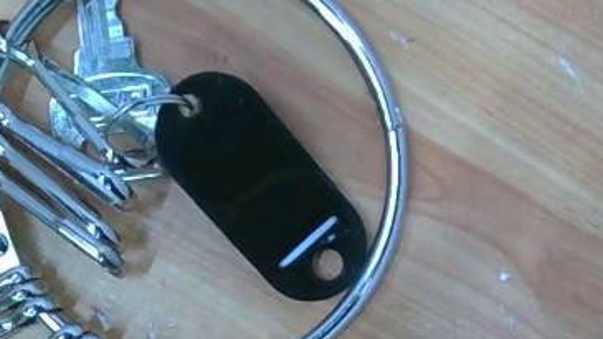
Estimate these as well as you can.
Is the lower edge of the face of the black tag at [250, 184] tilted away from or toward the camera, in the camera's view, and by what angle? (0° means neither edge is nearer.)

Away from the camera by 1 degree.

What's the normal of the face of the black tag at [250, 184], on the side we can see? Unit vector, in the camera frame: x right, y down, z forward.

x=0.06, y=0.00, z=-1.00

